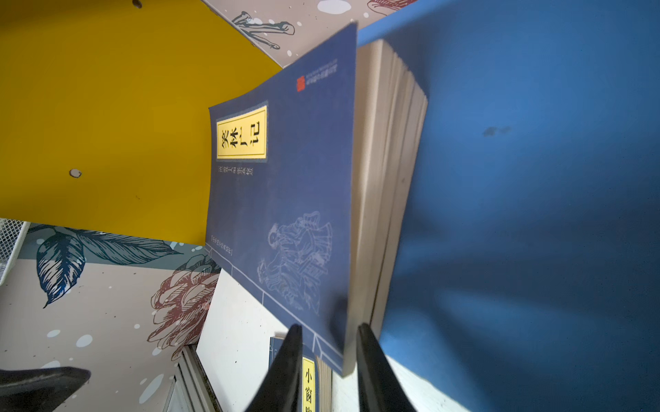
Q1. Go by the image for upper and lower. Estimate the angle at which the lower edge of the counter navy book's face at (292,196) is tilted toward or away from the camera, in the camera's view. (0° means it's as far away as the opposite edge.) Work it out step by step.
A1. Normal (right, down, forward): (-0.74, 0.03, -0.68)
Result: 0°.

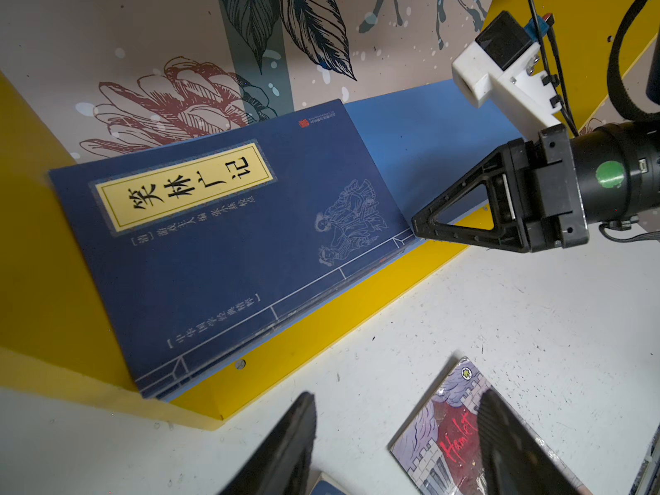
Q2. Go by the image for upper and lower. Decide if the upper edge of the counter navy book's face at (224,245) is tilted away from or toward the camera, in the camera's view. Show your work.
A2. Normal (right, down, forward): (0.14, -0.35, -0.93)
Result: Away.

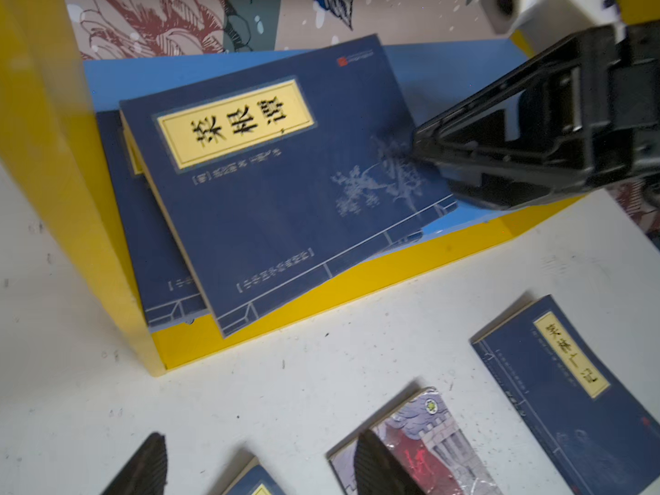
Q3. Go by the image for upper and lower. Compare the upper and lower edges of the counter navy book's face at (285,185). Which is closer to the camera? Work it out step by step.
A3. Normal (right, down, forward): (0.45, -0.31, -0.84)
Result: Lower.

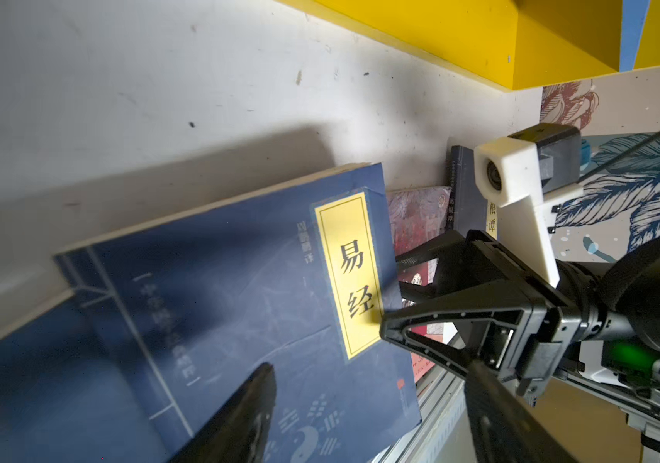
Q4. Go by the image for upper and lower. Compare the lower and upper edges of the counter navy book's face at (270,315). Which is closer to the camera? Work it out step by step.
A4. Normal (right, down, forward): (0.46, 0.19, -0.86)
Result: Upper.

